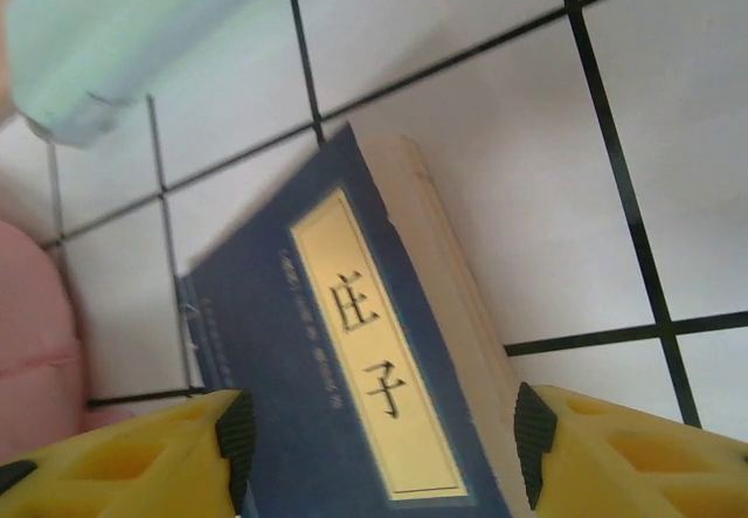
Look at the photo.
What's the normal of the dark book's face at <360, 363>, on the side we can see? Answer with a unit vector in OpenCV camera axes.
[-0.66, 0.12, -0.75]
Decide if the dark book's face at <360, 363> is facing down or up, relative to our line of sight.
Down.
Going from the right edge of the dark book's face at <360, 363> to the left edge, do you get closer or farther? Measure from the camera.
Farther.
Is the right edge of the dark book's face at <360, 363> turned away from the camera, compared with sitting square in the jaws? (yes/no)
No.
